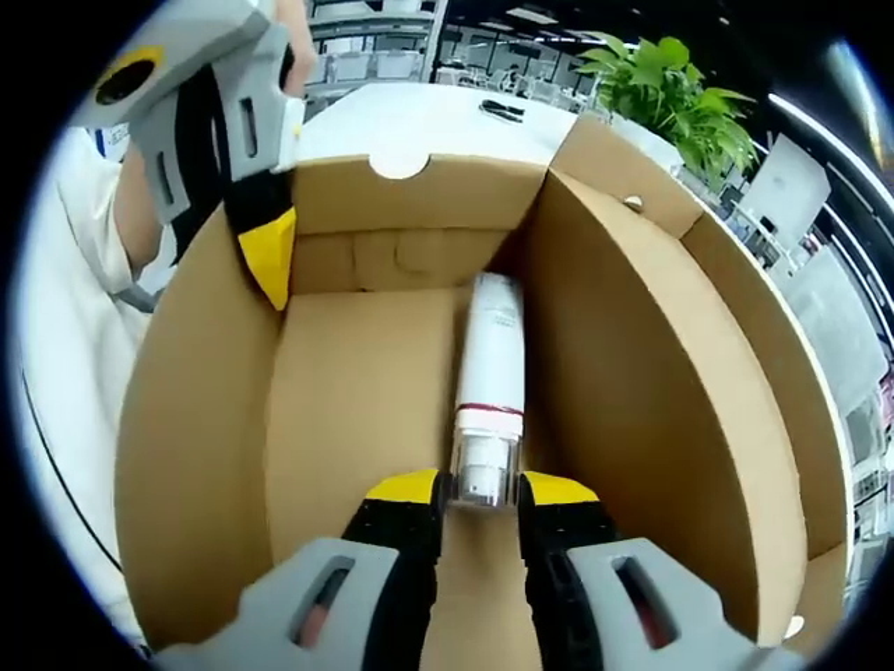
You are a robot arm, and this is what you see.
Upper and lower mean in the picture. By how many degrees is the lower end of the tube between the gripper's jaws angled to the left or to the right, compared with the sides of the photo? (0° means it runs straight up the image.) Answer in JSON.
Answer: {"direction": "left", "degrees": 4}
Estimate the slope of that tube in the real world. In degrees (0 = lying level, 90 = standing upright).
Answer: 4°
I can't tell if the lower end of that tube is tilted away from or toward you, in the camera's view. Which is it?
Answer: toward
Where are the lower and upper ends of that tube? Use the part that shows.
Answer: (481, 508) and (498, 273)
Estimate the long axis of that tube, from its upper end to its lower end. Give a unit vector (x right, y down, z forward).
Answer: [-0.14, 0.83, -0.54]
